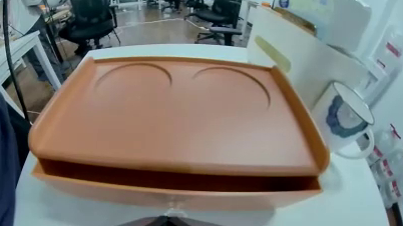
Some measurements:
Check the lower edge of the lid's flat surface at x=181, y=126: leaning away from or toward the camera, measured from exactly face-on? toward
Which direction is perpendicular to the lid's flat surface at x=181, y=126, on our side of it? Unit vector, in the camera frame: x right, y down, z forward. [0.16, -0.68, -0.72]
